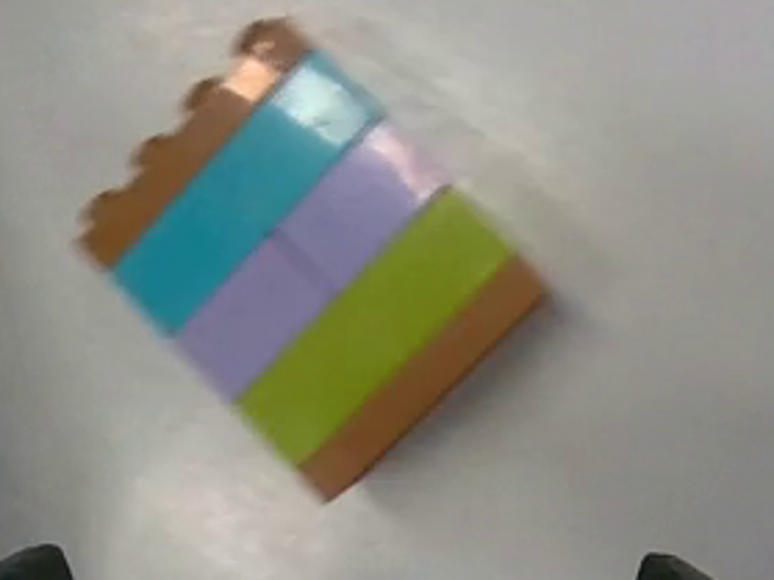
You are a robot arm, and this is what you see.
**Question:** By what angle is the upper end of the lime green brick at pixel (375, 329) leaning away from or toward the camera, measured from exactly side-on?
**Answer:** toward the camera by 6 deg

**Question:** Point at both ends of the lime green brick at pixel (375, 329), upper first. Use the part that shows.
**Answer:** (483, 216) and (270, 441)

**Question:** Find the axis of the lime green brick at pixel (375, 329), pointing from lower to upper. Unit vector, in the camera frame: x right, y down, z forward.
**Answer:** [0.69, -0.72, -0.08]

